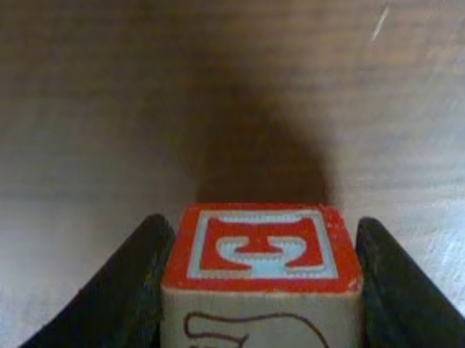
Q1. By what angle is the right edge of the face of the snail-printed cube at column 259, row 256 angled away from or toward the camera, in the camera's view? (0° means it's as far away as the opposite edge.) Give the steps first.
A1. Normal (right, down, forward): (-0.01, -0.93, -0.38)
Result: away by 1 degree

